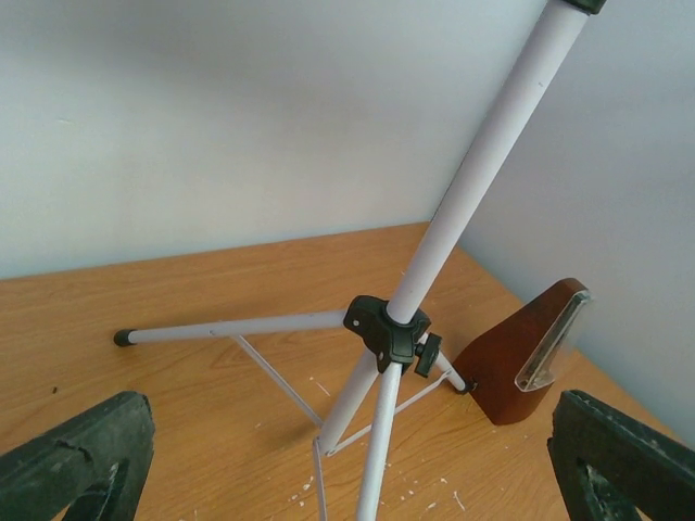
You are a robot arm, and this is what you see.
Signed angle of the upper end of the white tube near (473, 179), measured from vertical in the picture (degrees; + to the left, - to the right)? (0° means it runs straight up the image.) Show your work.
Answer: Ends: upper (570, 3); lower (395, 320)
Result: -29
